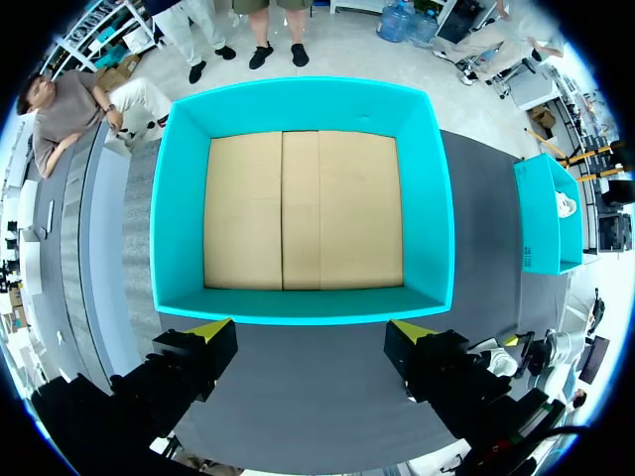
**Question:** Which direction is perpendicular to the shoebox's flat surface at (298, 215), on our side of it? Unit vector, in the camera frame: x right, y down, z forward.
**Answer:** (0.04, -0.03, -1.00)

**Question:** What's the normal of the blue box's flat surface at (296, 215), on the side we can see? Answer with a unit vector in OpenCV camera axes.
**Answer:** (0.04, -0.03, -1.00)

